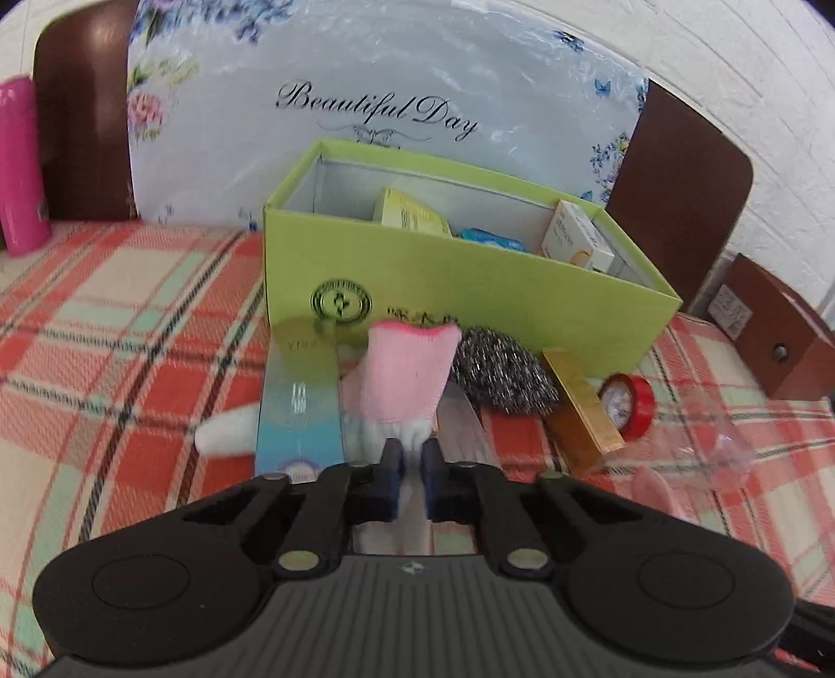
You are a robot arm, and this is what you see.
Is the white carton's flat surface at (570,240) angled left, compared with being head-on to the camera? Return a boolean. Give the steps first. Normal (right, down, forward): (-0.97, -0.24, -0.08)
Result: True
